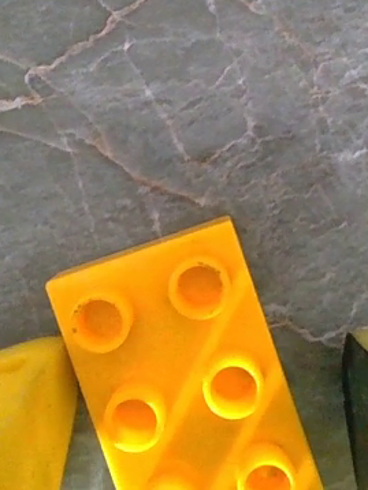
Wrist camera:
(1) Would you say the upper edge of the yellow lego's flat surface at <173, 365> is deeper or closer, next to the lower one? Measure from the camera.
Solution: closer
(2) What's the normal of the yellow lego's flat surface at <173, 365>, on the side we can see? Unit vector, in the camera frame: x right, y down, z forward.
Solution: x=-0.05, y=0.17, z=-0.98
